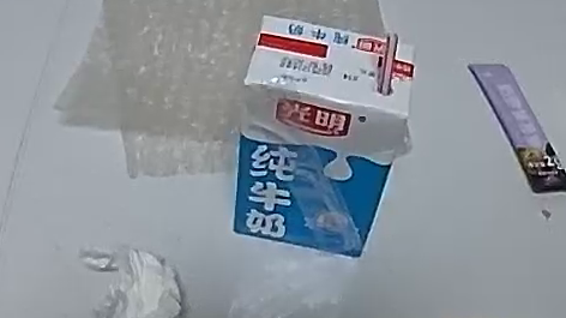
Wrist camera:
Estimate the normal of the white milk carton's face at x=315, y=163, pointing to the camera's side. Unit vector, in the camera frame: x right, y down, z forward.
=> x=-0.17, y=0.77, z=-0.62
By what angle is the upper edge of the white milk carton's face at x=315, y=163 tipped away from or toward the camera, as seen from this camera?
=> 51° toward
